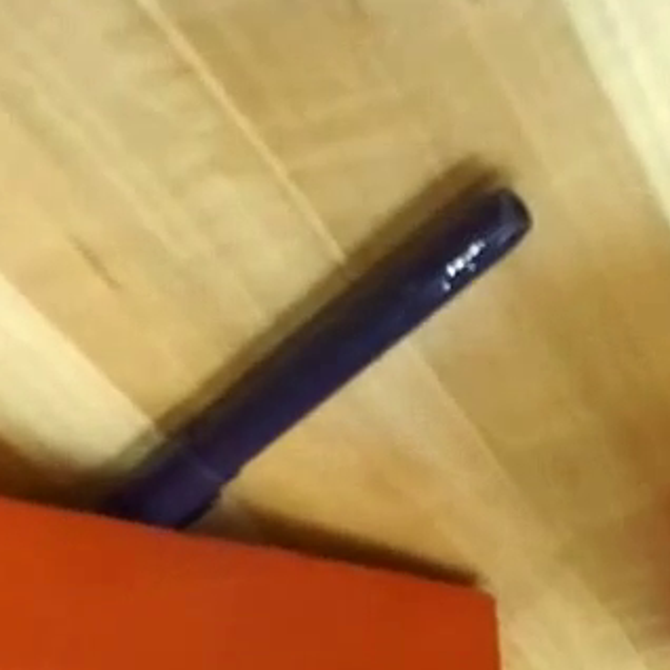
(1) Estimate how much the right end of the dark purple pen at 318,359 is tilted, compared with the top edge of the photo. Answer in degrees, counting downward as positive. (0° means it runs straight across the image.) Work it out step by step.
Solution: Ends: right 518,196; left 115,527
Result: -39
